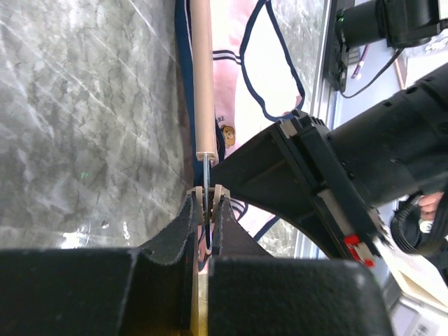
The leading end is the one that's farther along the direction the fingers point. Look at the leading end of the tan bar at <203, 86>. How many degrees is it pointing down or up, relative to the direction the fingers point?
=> 42° up.
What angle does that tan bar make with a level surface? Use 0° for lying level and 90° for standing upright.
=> 0°.
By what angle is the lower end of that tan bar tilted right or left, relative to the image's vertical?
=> 2° right.
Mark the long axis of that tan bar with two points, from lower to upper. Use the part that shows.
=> <205, 160> and <201, 0>
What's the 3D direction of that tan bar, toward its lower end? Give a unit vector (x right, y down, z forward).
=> [0.03, 1.00, 0.04]
